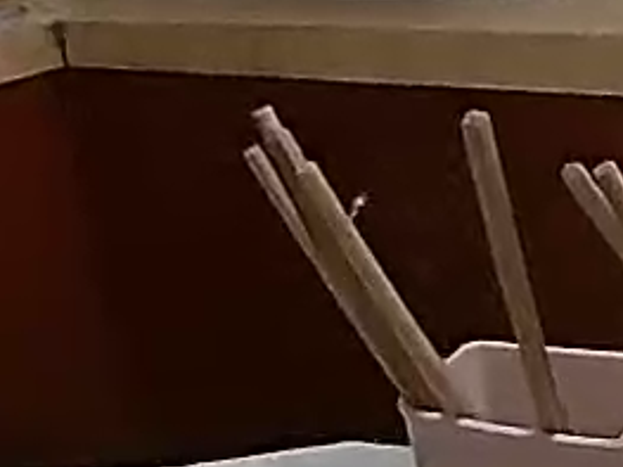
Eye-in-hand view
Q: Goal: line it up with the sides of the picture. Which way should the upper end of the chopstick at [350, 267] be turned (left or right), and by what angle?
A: turn it right by 32°
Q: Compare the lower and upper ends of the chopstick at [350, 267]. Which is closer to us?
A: upper
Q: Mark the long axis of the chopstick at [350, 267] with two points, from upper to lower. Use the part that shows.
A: [257, 109] and [449, 422]
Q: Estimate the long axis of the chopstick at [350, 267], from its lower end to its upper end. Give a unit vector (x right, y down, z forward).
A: [-0.50, -0.81, -0.30]
